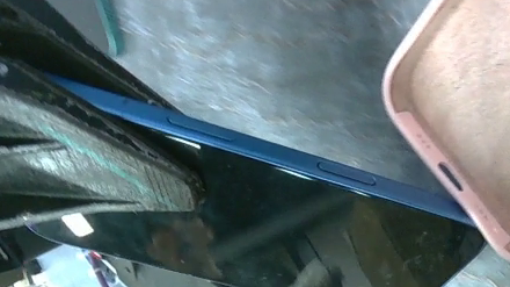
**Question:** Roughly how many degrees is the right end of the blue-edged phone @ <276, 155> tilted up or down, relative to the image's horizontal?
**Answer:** Down by 17°

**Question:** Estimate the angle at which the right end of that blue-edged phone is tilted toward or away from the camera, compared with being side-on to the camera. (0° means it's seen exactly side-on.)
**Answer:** Away from the camera by 4°

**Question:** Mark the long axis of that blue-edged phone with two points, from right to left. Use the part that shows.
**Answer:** <474, 217> and <48, 85>

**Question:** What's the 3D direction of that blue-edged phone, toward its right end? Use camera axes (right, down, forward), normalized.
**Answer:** (0.96, 0.28, 0.00)

